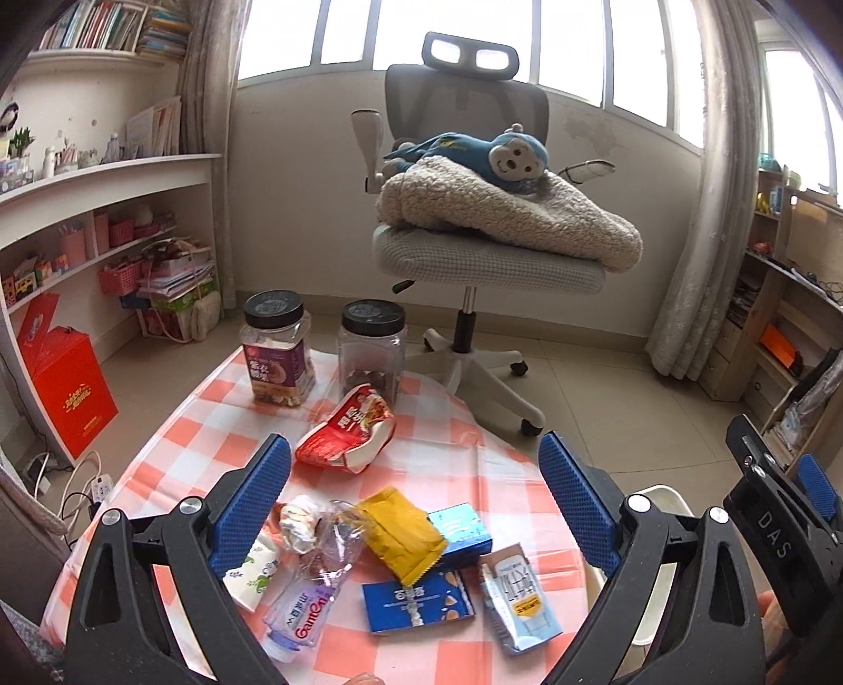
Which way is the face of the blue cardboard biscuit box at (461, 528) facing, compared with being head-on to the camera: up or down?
up
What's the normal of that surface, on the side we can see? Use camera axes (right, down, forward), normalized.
[0.06, -0.91, -0.42]
